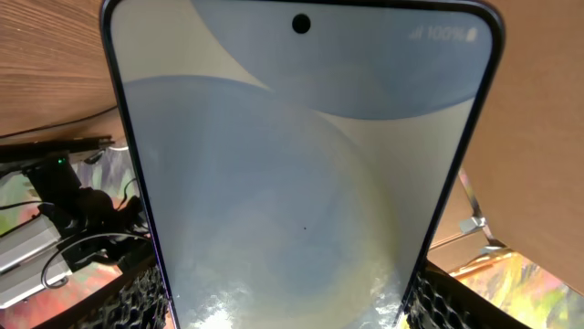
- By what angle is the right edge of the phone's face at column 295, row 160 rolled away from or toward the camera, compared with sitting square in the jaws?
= toward the camera by 1°
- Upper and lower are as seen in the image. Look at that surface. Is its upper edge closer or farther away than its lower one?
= closer
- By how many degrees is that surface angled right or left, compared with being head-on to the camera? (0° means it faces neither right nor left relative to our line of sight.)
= left by 1°
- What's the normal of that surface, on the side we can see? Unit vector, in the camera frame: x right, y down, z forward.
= [-0.02, 0.43, -0.90]
